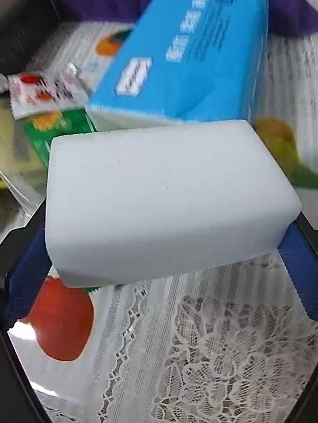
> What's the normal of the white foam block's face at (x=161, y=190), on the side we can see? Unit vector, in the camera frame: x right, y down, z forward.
(0.05, -0.61, -0.79)
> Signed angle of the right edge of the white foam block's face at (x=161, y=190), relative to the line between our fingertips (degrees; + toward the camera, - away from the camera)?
-4
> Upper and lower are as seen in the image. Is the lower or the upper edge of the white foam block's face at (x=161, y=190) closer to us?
The lower edge.
